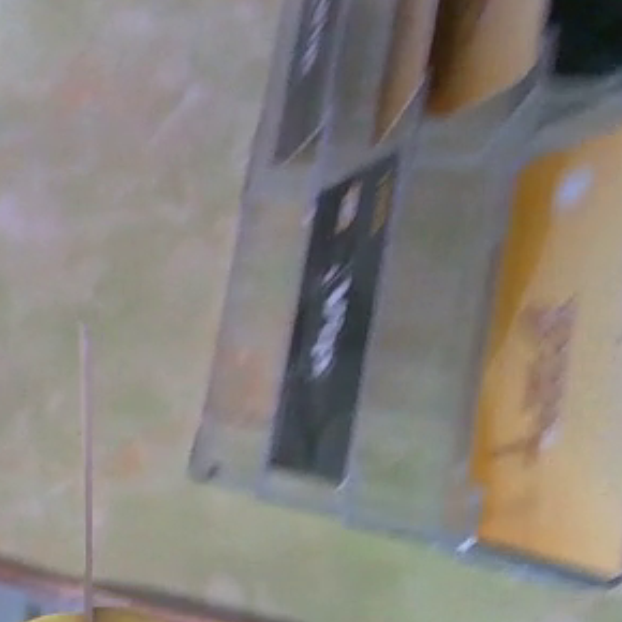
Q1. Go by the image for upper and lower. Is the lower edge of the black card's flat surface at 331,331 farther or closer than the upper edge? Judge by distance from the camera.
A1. closer

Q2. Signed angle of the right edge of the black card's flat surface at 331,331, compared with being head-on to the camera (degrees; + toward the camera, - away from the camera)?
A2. 66

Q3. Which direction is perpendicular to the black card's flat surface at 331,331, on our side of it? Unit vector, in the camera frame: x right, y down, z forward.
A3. (-0.90, -0.22, -0.38)

